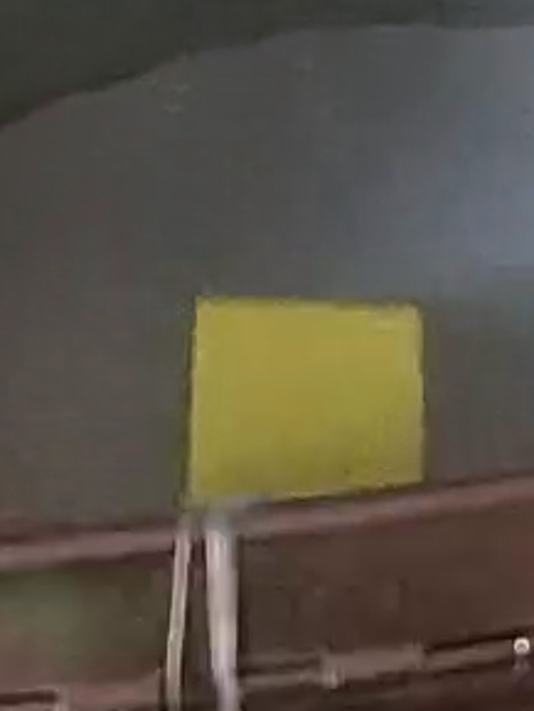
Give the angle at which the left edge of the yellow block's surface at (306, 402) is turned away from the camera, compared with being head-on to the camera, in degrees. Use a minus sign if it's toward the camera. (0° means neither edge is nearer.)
-4
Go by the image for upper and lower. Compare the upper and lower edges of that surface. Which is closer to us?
The lower edge.
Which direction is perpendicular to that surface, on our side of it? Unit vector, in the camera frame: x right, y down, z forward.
x=0.04, y=-0.40, z=-0.91
